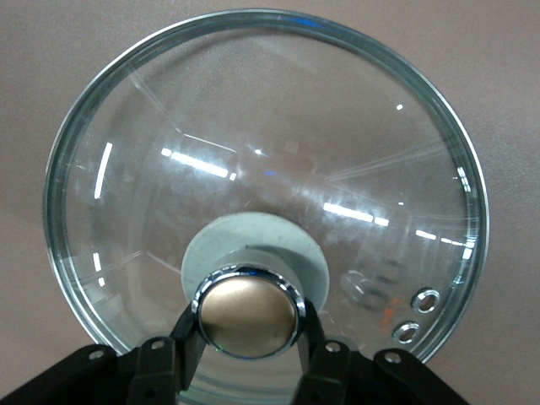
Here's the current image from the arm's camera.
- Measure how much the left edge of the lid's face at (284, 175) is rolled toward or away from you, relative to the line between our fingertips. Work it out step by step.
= Normal (right, down, forward): (-0.12, 0.27, -0.96)
Line between the fingertips: (1.00, -0.02, -0.01)
Result: 7 degrees away
